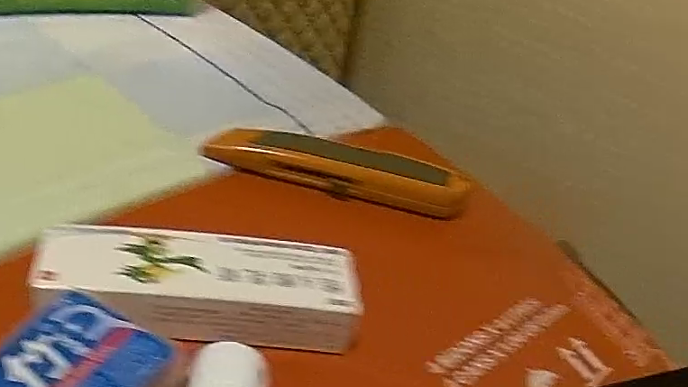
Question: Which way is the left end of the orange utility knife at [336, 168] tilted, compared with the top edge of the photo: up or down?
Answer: Up.

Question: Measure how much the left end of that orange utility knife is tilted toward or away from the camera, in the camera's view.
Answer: 6° toward.

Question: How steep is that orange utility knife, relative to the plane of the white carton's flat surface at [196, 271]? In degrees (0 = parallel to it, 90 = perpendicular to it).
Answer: 1°.

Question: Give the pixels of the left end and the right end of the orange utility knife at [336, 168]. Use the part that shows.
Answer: [201, 142] and [468, 203]

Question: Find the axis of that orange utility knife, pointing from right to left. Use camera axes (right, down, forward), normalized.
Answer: (-0.97, -0.21, -0.12)

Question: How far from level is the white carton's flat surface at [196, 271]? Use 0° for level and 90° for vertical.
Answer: 1°.

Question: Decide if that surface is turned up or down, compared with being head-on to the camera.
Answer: Up.

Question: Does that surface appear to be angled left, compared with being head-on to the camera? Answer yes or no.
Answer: No.

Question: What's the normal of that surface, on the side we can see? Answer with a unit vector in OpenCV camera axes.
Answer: (0.26, -0.79, -0.55)

